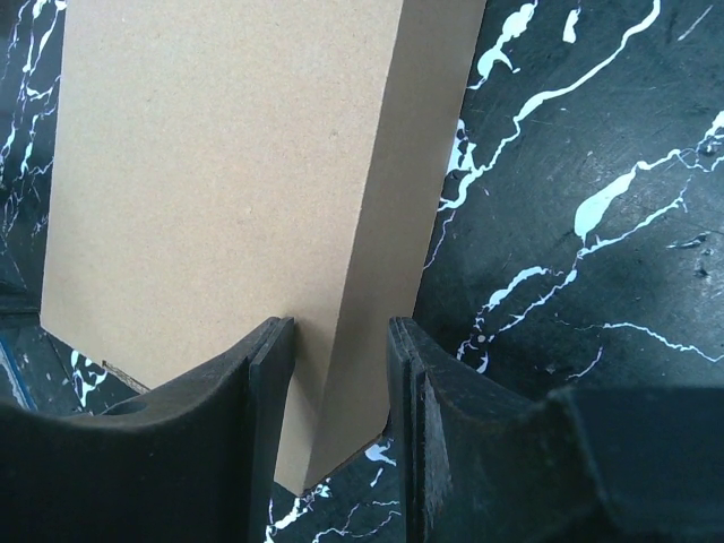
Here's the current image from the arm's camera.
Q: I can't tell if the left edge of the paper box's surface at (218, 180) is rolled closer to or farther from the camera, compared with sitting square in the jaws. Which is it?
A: Farther.
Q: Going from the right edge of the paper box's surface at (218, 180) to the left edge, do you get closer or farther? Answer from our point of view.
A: Farther.
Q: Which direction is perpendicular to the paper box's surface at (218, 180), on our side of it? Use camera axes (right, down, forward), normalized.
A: (-0.50, 0.04, -0.87)
